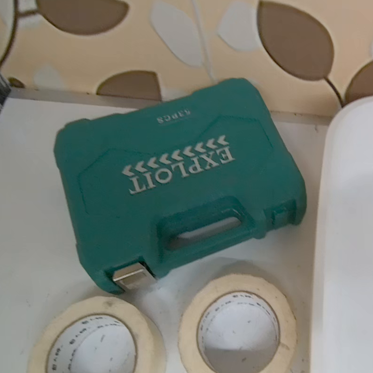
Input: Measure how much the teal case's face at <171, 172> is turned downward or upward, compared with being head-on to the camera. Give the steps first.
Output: Normal (right, down, forward): x=-0.19, y=-0.57, z=-0.80
Result: 38 degrees up.
